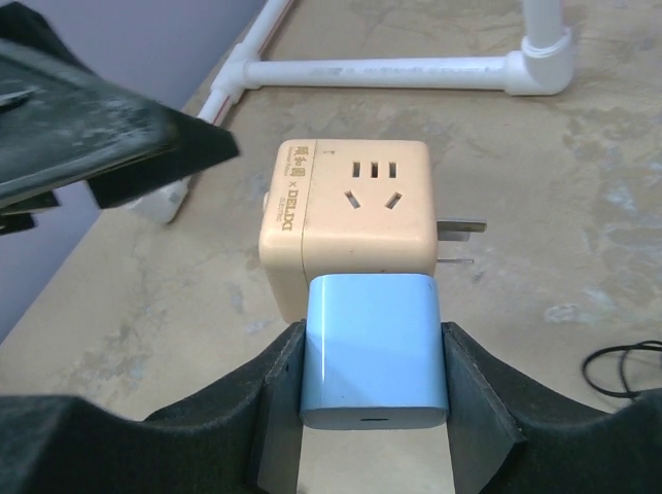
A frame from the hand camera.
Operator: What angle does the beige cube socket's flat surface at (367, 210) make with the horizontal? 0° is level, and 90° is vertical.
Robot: 25°
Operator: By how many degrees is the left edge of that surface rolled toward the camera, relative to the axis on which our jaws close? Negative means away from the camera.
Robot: 0
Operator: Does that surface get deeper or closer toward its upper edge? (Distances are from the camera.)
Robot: deeper
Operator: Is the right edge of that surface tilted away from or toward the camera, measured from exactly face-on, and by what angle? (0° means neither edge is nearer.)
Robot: 1° toward the camera
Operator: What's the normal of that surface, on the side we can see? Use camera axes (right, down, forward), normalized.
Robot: (-0.08, -0.58, -0.81)
